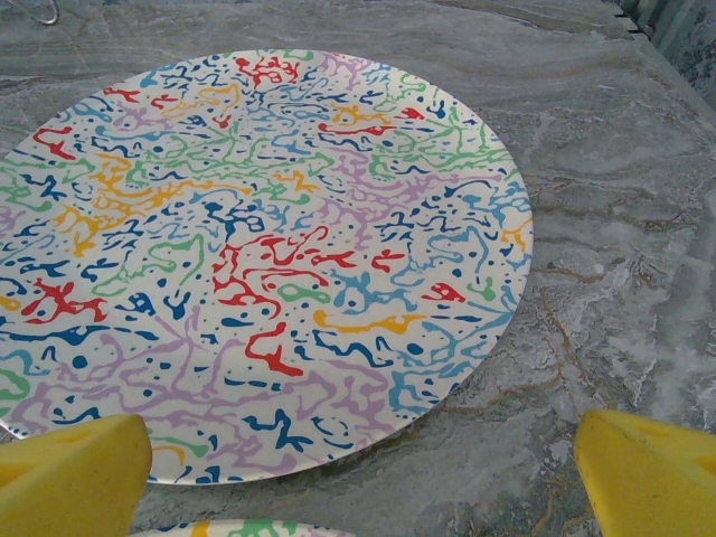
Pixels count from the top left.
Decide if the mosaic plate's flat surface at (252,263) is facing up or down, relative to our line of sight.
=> up
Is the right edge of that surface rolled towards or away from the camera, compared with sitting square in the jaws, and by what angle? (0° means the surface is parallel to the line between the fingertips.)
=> away by 1°
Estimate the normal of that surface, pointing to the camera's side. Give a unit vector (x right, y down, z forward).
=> (0.00, -0.60, -0.80)
